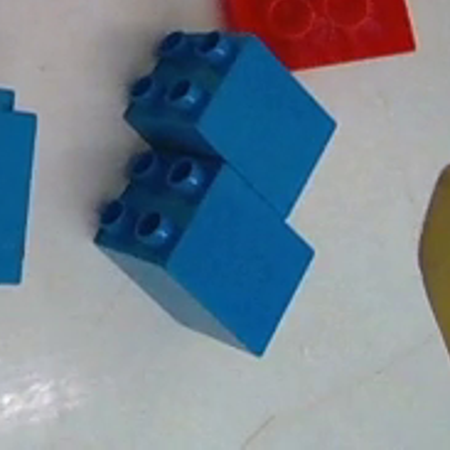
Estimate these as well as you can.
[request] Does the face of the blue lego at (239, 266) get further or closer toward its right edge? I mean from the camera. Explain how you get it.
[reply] Normal (right, down, forward): [0.64, 0.15, -0.75]
Result: Further
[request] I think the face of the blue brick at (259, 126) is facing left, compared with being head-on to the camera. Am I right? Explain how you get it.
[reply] Normal (right, down, forward): [0.66, 0.14, -0.74]
Result: No
